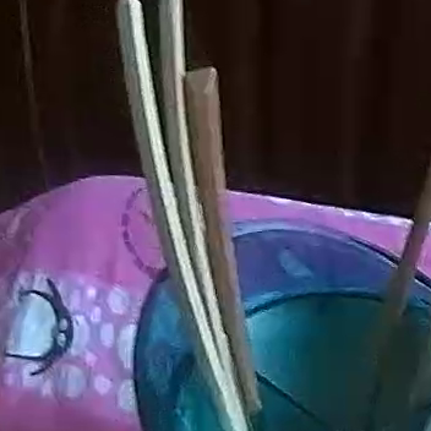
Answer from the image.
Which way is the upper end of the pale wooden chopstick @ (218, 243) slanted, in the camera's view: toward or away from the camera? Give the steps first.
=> Ends: upper (200, 68); lower (254, 417)
Axis, lower to upper (right, down, forward): [-0.16, -0.97, -0.18]
Result: toward
